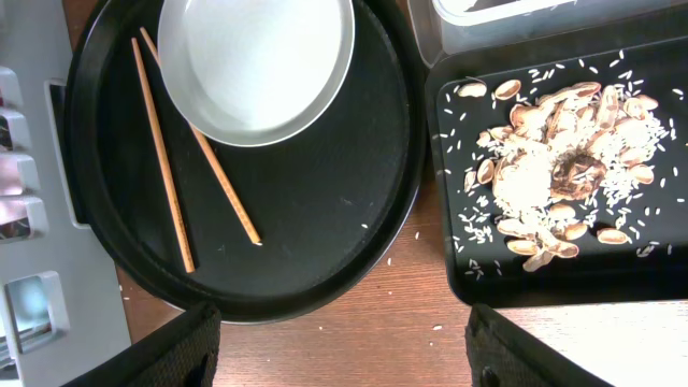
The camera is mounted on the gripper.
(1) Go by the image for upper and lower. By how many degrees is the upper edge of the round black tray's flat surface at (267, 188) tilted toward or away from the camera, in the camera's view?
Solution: Toward the camera by 4 degrees.
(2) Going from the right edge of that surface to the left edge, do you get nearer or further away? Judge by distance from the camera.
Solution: Further away.
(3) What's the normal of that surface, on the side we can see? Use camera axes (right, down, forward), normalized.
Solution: [-0.22, 0.07, -0.97]
